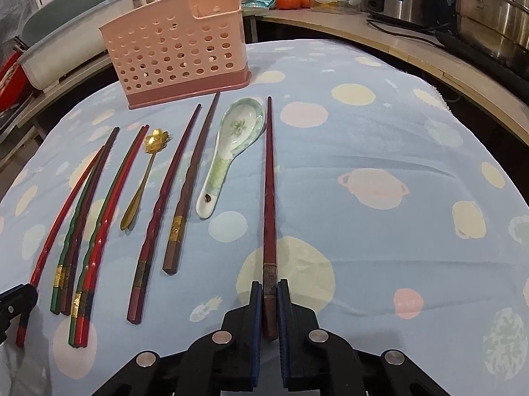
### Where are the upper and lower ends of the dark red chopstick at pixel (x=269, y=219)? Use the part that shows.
(x=270, y=97) and (x=269, y=341)

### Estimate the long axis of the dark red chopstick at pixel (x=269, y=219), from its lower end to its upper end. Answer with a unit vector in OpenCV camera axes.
[0.01, -0.74, 0.67]

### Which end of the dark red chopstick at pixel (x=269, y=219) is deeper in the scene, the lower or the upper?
upper

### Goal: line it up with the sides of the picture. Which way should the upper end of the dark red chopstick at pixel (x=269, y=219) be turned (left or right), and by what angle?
0 degrees

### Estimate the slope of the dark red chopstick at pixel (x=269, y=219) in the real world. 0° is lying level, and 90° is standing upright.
2 degrees

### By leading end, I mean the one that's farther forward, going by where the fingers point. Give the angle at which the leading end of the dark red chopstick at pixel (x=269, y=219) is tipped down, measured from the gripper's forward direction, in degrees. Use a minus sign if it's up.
-40

